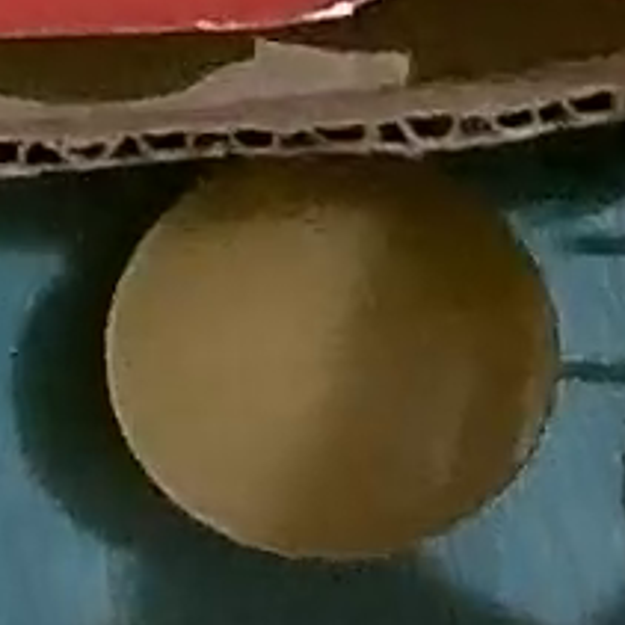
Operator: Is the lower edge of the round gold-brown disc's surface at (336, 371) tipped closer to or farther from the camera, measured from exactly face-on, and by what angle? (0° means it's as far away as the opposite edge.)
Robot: closer to the camera by 7 deg
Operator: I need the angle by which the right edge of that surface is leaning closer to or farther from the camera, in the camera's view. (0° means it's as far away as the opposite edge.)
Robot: farther from the camera by 3 deg
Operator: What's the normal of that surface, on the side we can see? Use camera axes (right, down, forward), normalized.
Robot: (0.04, -0.16, -0.99)
